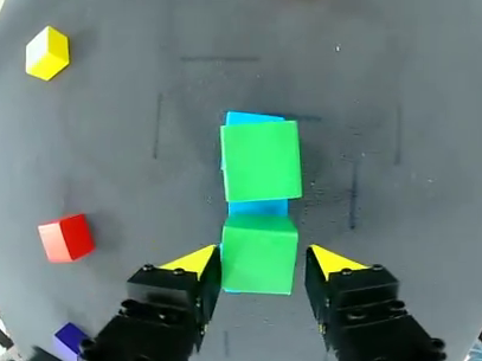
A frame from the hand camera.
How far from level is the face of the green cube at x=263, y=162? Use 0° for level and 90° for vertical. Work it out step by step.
Normal (right, down, forward): (-0.09, 0.11, -0.99)
Up: (-0.11, 0.09, -0.99)
Result: 1 degree
